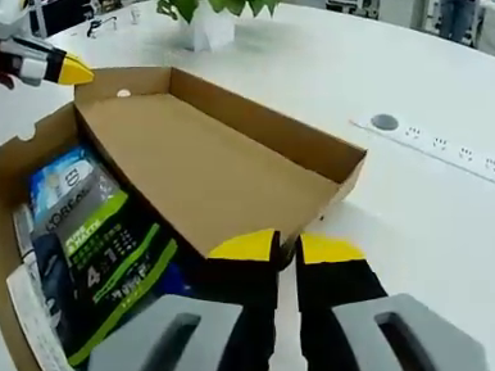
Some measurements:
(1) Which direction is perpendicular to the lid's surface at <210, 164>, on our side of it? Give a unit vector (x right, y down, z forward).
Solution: x=0.12, y=-0.80, z=-0.59
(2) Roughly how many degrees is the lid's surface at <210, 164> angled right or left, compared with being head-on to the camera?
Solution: 6° right
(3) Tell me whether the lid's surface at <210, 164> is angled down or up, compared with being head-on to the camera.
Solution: Up
